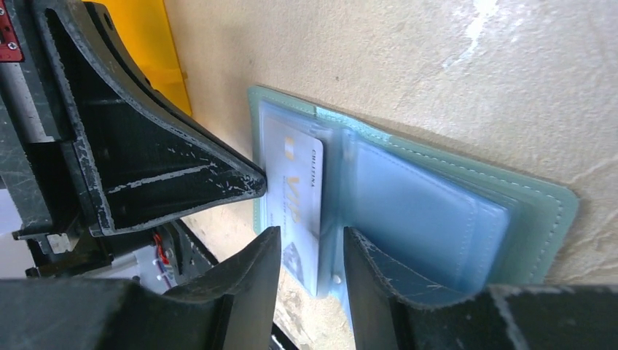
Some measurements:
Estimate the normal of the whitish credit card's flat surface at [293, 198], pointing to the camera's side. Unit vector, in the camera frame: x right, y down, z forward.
[-0.80, 0.22, -0.55]
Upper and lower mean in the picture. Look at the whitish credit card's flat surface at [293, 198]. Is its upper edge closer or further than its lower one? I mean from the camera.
closer
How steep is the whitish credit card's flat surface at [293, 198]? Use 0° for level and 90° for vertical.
5 deg
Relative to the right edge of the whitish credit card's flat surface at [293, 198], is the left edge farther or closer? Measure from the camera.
farther
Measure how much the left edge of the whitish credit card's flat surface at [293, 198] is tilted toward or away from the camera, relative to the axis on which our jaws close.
53 deg away from the camera
